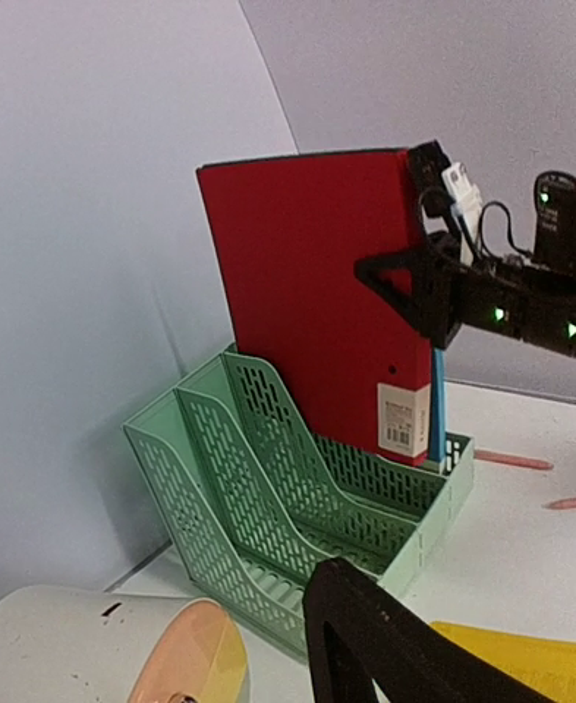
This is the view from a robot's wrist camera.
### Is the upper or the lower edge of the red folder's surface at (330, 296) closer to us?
The upper edge

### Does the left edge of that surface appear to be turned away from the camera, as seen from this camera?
Yes

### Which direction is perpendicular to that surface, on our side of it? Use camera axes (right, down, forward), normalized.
x=-0.61, y=0.47, z=-0.63

